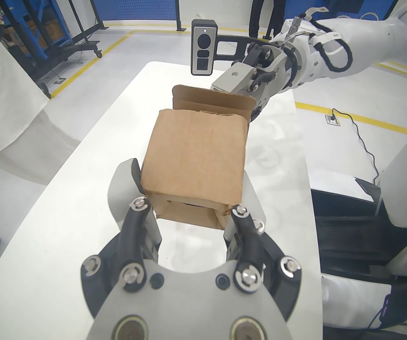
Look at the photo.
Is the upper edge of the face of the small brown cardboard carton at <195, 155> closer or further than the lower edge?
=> further
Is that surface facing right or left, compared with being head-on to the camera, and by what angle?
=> 0 deg
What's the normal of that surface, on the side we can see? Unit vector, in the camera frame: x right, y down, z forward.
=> [0.05, -0.46, -0.88]
